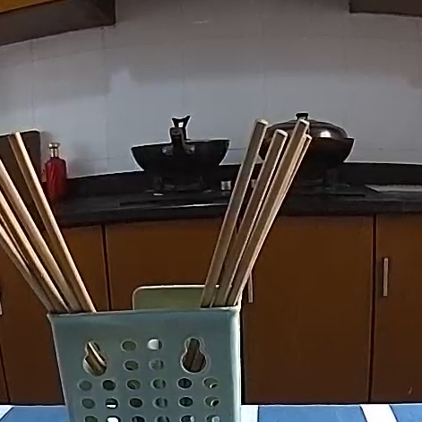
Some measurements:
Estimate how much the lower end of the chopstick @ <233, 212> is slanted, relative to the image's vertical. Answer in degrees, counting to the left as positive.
18
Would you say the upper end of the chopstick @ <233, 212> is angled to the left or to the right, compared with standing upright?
to the right
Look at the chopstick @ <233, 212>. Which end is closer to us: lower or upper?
the upper end
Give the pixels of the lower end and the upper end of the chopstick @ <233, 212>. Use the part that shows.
<204, 306> and <263, 119>
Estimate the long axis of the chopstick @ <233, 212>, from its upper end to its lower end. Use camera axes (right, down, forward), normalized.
(-0.24, 0.86, 0.46)
